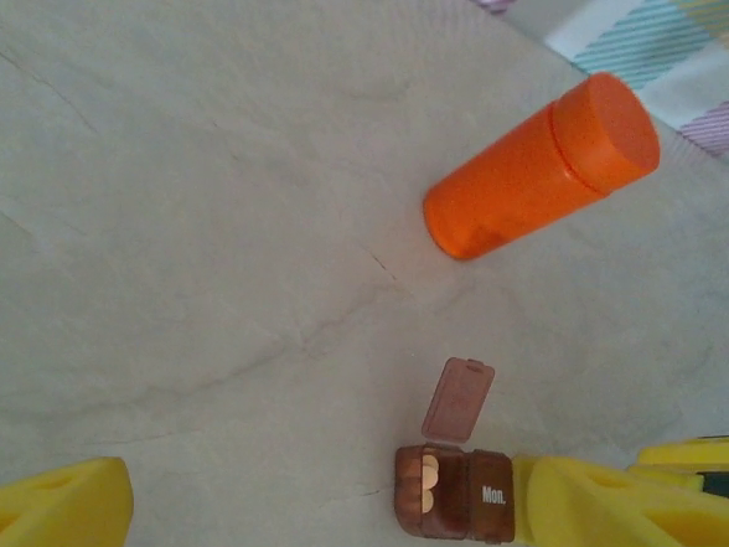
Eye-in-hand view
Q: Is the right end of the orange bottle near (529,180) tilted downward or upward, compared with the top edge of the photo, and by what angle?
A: 29° upward
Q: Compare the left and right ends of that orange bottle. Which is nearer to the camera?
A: the right end
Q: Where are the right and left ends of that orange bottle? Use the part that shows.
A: (647,113) and (431,234)
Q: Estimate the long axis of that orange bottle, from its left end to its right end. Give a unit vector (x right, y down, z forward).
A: (0.57, -0.32, -0.76)
